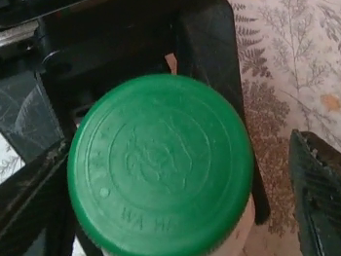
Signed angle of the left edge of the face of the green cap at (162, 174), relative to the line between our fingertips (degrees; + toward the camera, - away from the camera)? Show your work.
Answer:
Normal (right, down, forward): [-0.02, -0.23, -0.97]
Line between the fingertips: [1.00, -0.01, -0.04]
Result: 1
